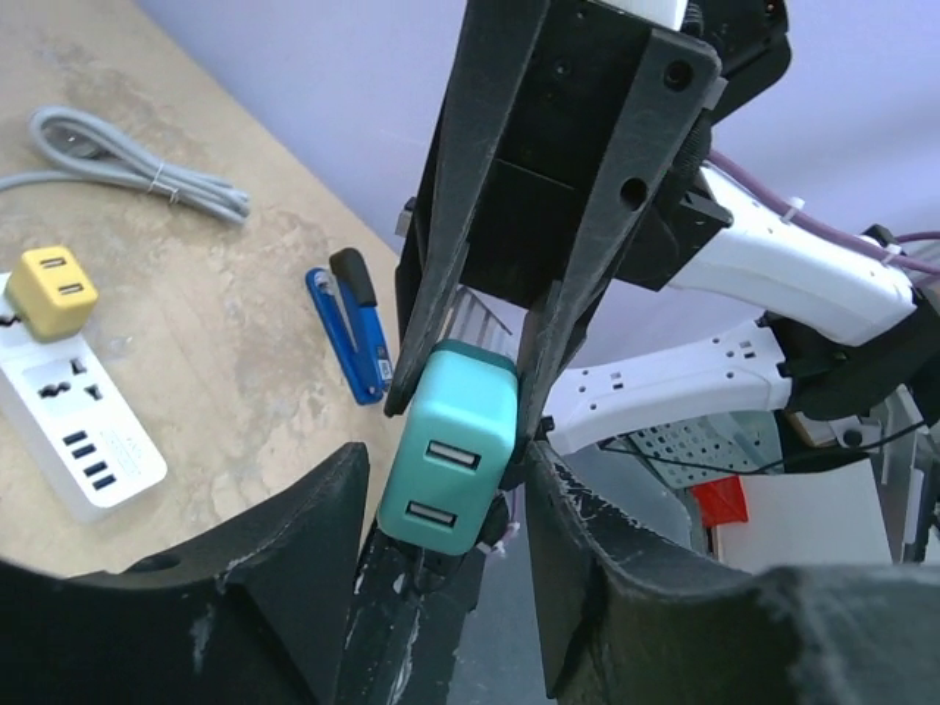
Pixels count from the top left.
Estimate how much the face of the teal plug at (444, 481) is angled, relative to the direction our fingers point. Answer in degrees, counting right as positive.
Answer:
-6
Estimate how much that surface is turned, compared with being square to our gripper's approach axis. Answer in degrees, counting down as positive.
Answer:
-26
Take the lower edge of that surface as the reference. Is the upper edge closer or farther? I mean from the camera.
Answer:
closer
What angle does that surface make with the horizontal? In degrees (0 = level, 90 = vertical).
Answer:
74°
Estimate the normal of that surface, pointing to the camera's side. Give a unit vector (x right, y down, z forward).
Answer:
[-0.09, 0.35, -0.93]
